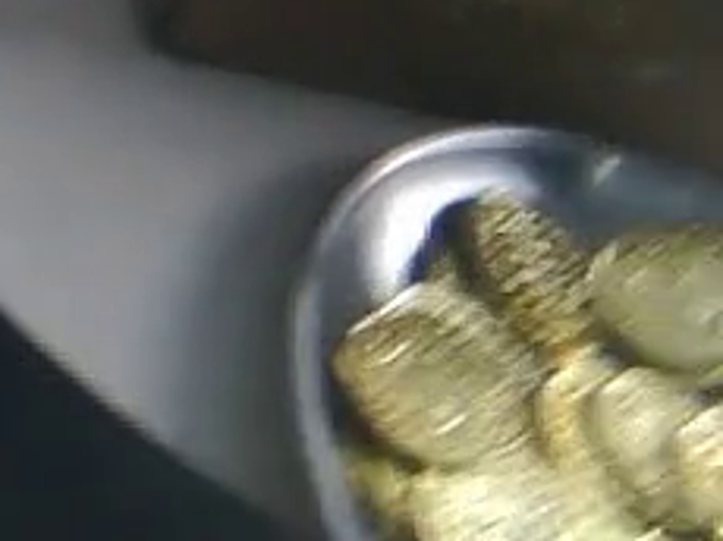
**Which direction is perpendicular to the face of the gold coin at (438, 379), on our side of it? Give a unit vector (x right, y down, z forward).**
[0.60, -0.52, -0.60]

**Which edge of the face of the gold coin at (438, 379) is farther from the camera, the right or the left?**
the right edge

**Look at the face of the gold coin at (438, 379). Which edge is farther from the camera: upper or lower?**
the upper edge

